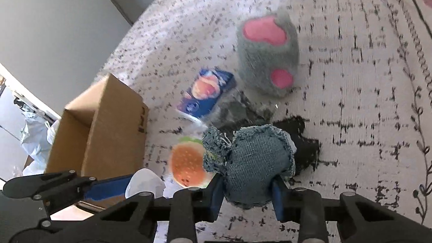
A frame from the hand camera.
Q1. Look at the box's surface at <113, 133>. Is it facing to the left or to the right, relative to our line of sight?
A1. right

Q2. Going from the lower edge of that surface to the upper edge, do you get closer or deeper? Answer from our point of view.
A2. deeper

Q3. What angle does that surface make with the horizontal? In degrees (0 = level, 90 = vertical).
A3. 87°

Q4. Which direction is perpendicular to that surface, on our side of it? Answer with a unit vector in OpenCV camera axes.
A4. [0.86, -0.31, -0.40]

